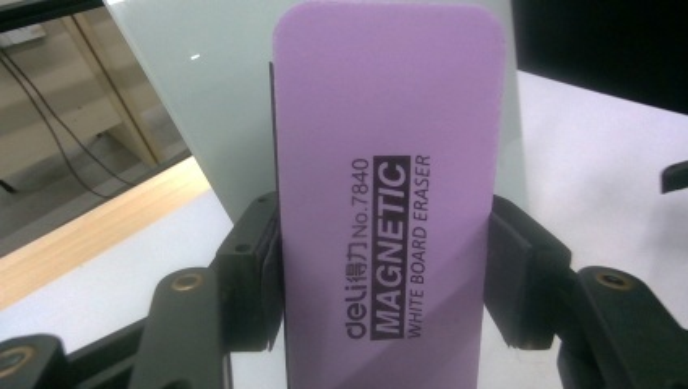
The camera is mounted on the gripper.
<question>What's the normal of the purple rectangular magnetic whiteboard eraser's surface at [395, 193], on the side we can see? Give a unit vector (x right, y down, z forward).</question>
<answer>(0.06, 0.19, -0.98)</answer>
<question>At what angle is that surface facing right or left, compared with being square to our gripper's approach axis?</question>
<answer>right by 3 deg</answer>
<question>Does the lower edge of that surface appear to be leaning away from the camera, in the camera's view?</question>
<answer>yes</answer>
